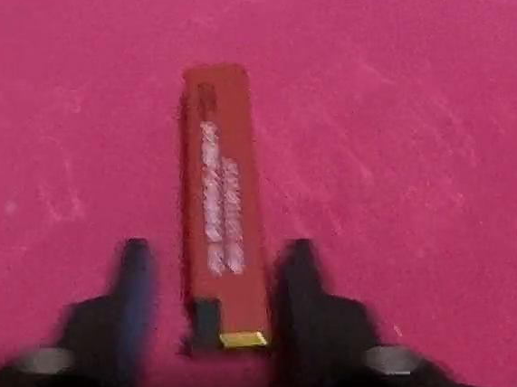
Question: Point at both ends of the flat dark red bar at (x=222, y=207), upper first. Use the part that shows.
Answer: (x=215, y=63) and (x=229, y=351)

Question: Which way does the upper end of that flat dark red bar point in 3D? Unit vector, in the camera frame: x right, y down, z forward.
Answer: [-0.08, -0.87, 0.48]

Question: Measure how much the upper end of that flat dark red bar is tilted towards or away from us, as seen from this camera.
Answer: Away by 30°

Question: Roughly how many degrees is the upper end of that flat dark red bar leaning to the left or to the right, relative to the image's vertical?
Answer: Left by 3°

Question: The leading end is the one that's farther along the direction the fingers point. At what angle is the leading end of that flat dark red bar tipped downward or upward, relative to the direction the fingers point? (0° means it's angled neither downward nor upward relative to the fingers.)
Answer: Up by 37°

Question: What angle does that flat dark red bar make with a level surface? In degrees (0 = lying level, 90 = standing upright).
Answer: 1°

